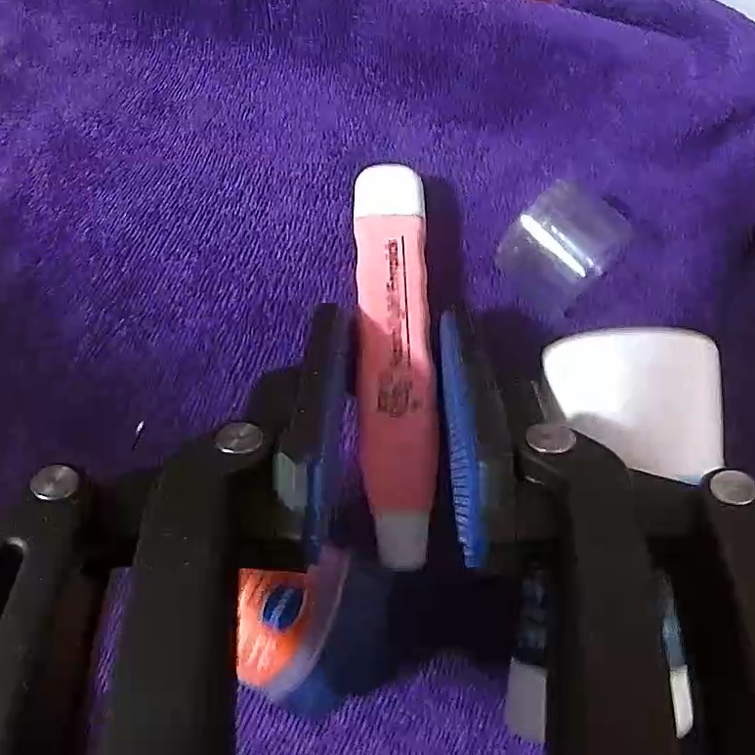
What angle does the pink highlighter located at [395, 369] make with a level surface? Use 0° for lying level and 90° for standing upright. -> 1°
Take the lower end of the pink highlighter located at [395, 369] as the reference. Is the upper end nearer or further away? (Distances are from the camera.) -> further away
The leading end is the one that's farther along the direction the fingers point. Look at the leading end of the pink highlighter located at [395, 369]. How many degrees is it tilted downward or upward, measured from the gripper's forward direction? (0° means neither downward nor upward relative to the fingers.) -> 43° upward
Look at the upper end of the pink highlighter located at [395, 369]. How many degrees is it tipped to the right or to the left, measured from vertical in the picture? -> 2° to the left
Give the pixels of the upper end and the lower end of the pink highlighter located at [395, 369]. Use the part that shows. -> [390, 164] and [401, 572]
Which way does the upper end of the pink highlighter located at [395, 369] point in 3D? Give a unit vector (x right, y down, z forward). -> (-0.02, -0.98, 0.22)
